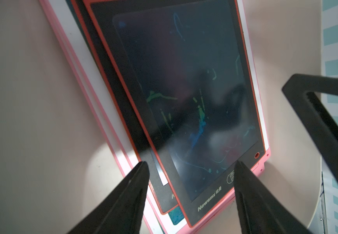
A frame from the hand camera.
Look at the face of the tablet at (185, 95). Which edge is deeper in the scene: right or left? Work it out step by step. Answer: Normal (right, down, forward): x=0.34, y=0.06, z=-0.94
Result: right
